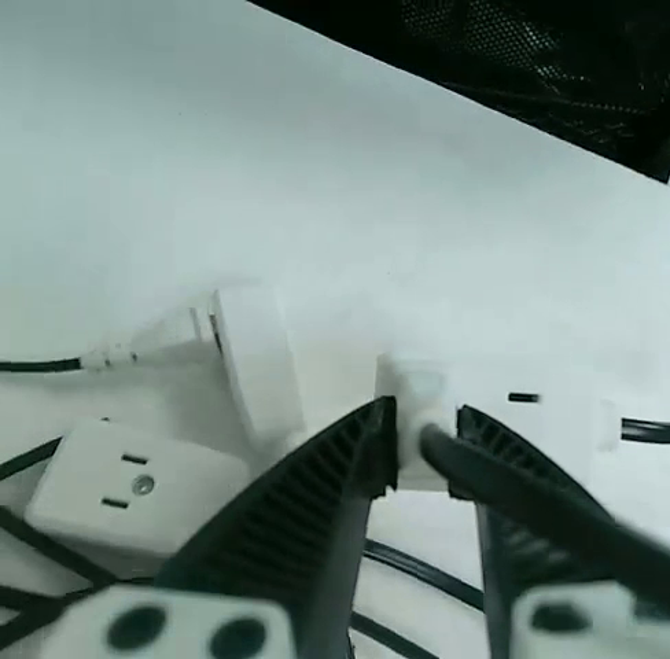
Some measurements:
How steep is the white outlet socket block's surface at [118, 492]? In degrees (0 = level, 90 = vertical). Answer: 2°
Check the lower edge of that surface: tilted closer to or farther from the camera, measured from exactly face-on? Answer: closer
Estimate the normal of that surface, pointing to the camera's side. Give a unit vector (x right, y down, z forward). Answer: x=0.10, y=-0.47, z=-0.88
